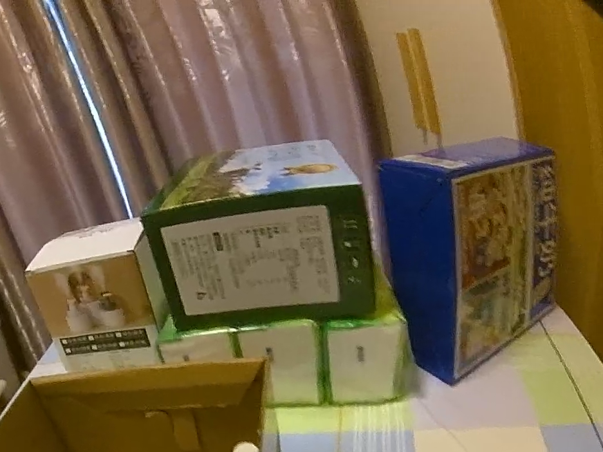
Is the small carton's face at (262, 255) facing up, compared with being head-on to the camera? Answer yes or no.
No
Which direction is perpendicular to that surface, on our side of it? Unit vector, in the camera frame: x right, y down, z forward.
[0.03, 0.29, -0.96]
